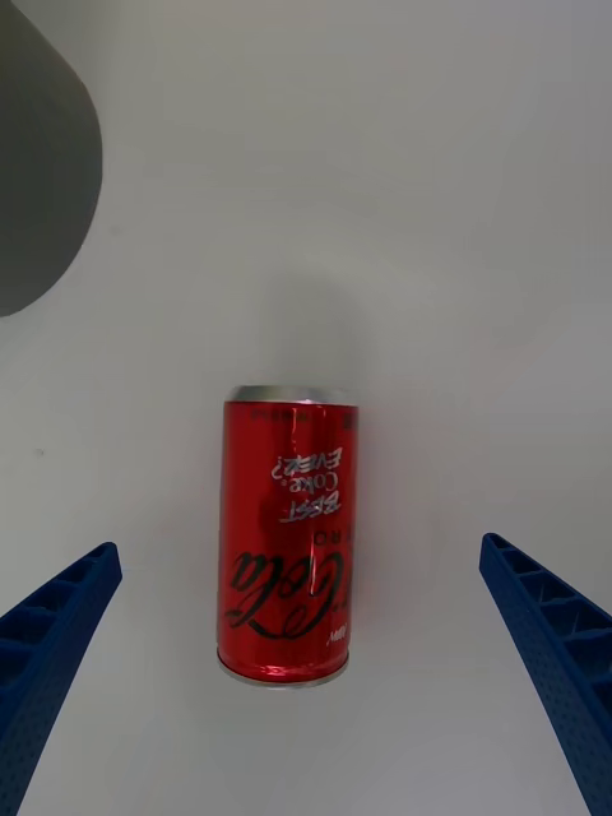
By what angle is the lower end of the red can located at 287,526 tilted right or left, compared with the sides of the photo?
2 degrees left

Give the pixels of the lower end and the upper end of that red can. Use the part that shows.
281,682 and 292,387

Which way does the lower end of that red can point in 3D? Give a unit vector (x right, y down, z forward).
[-0.04, 1.00, -0.01]

